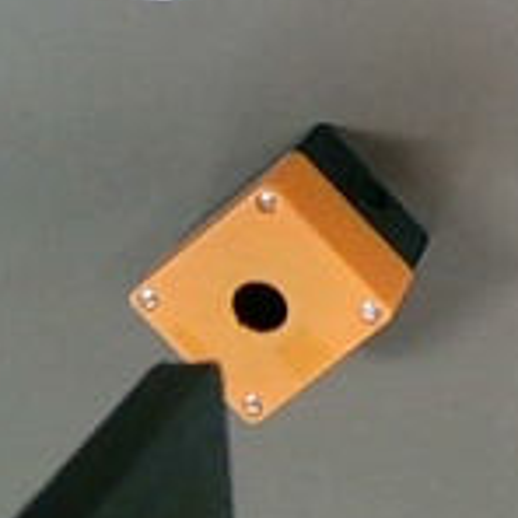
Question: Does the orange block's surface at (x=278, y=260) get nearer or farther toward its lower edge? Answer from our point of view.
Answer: Farther

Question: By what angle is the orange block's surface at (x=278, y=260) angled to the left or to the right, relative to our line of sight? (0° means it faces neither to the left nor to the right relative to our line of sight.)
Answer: Left by 21 degrees

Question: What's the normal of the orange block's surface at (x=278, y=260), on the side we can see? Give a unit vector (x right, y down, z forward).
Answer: (-0.33, 0.45, -0.83)

